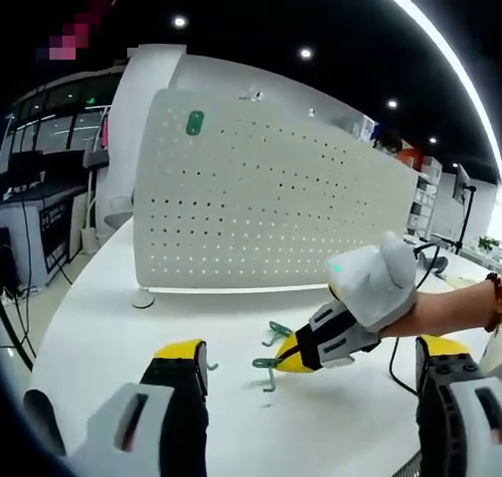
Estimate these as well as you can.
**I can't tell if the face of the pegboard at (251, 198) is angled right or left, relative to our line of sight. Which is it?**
Right.

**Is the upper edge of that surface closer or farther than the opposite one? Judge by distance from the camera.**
Closer.

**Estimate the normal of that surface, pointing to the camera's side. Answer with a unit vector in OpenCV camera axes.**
[0.25, 0.32, -0.91]

